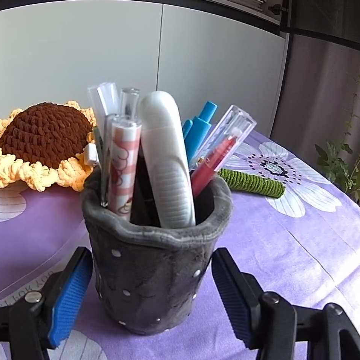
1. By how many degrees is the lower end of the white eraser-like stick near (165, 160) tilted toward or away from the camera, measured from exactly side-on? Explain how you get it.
Ends: lower (177, 229); upper (153, 92)
Axis, upper to lower (right, down, forward): (0.14, 0.92, 0.36)
Result: 17° away.
